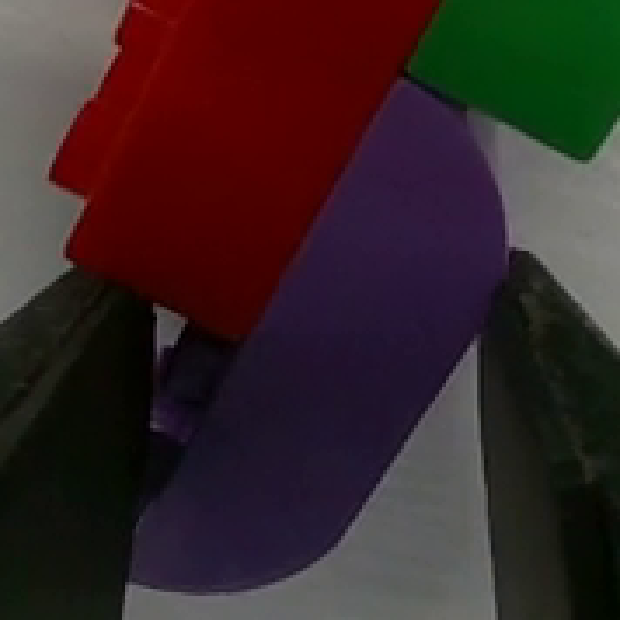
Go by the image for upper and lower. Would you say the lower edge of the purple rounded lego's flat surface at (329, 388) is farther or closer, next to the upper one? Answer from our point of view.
farther

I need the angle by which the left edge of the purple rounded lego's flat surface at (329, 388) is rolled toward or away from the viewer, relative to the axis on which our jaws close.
toward by 3°

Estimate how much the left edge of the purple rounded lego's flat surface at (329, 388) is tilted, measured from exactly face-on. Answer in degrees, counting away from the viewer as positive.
-2

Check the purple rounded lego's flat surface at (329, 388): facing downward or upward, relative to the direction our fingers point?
up

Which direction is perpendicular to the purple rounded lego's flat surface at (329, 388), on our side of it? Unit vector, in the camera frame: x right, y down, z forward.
(0.01, 0.52, -0.85)

